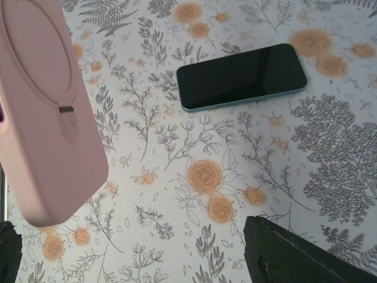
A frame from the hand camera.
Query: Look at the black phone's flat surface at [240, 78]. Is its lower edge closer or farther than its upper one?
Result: Closer
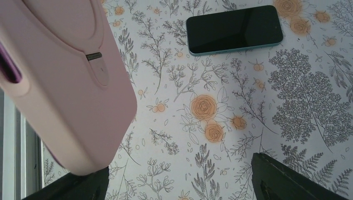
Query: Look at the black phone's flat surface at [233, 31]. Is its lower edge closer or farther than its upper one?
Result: Closer
